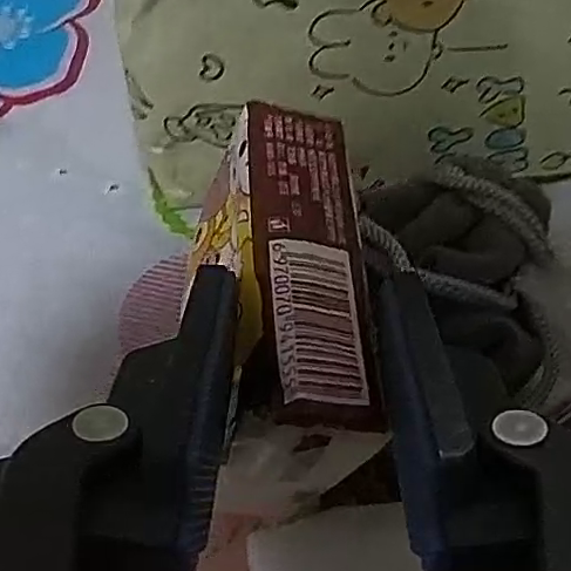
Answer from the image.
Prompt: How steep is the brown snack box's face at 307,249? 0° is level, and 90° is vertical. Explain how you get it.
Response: Normal (right, down, forward): (0.21, -0.57, -0.80)
Up: (0.01, -0.52, -0.86)
Result: 13°

